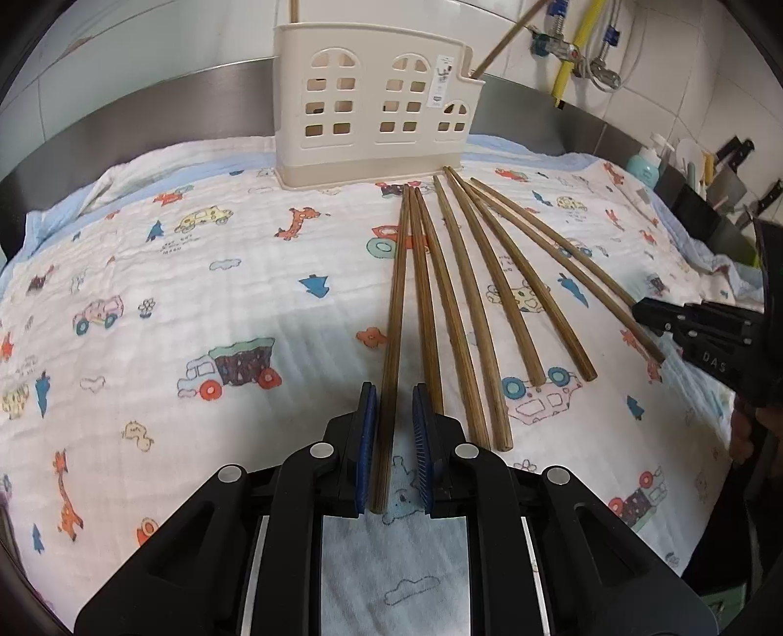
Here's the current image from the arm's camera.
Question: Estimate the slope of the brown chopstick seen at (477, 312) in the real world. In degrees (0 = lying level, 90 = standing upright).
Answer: 0 degrees.

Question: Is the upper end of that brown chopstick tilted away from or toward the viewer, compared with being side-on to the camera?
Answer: Away.

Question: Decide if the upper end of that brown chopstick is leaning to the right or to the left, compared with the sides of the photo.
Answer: Left.

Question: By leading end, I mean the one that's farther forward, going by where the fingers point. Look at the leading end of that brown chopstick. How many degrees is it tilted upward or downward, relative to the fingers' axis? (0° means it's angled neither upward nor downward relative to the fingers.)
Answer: Up by 37 degrees.

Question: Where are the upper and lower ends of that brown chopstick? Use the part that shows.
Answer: (435, 176) and (505, 450)

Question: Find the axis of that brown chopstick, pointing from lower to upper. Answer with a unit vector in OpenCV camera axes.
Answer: x=-0.03, y=-0.79, z=0.61

